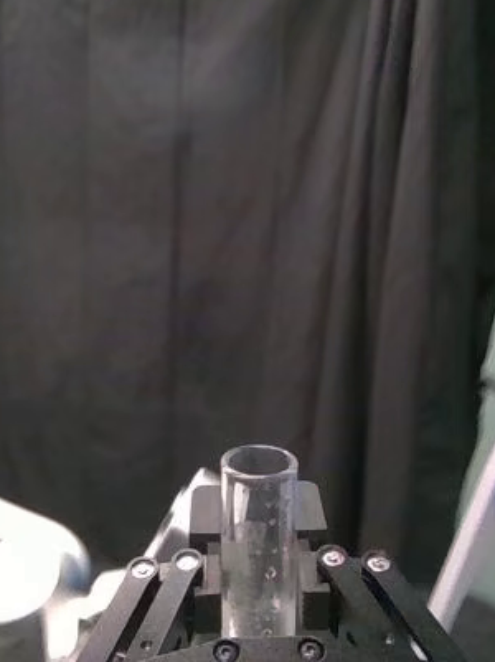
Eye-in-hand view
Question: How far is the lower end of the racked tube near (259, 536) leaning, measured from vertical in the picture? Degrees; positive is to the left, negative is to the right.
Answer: -2

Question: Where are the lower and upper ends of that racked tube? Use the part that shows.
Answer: (263, 635) and (255, 447)

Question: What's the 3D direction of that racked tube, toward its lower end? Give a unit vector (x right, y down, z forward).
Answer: [0.04, 1.00, -0.01]

